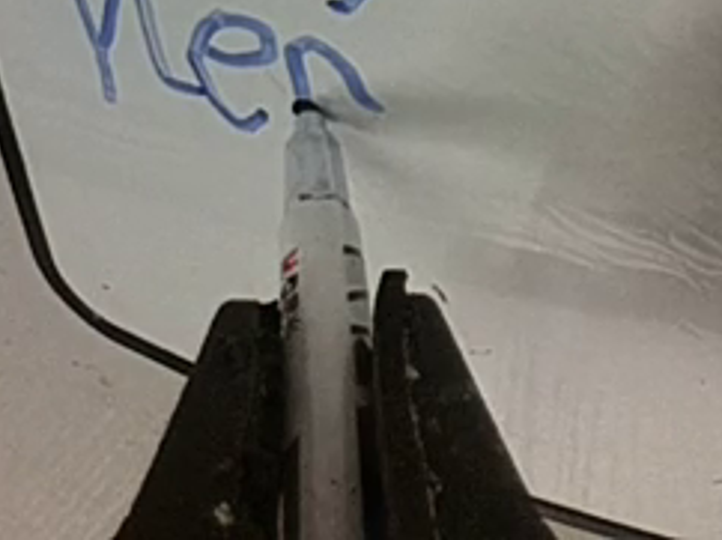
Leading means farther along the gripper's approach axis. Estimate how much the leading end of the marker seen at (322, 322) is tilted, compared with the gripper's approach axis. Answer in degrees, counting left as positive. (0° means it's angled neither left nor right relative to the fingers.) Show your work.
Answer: Ends: upper (316, 105); lower (329, 539)
Axis, lower to upper (right, down, forward): [-0.05, -0.54, 0.84]
Fingers: [-0.03, -0.77, 0.63]
Result: 1
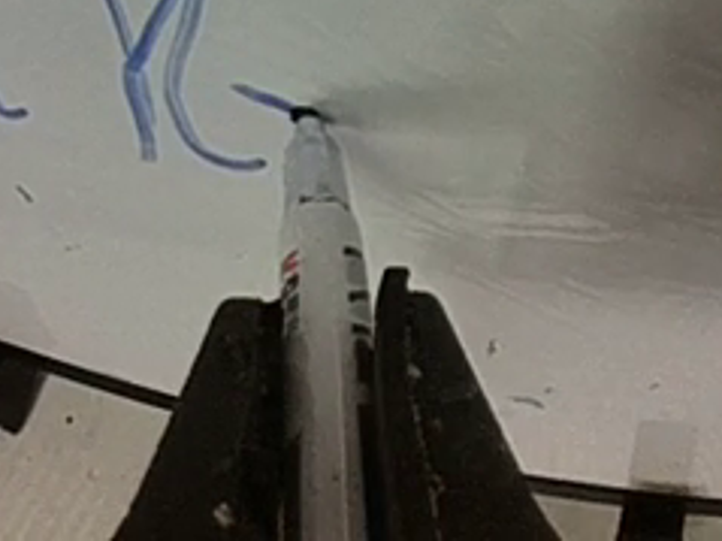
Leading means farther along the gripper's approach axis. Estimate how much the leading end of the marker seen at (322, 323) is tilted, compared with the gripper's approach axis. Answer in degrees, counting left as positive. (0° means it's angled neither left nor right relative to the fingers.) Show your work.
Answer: Ends: upper (309, 106); lower (336, 540)
Axis, lower to upper (right, down, forward): [-0.06, -0.44, 0.89]
Fingers: [-0.03, -0.78, 0.63]
Result: 2
